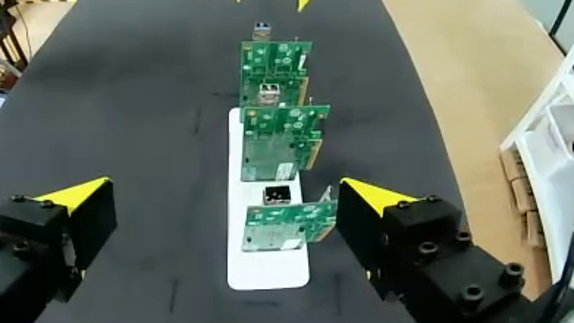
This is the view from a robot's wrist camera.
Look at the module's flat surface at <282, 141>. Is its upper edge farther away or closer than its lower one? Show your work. Normal (right, down, forward): (0.08, 0.87, -0.49)
Result: closer
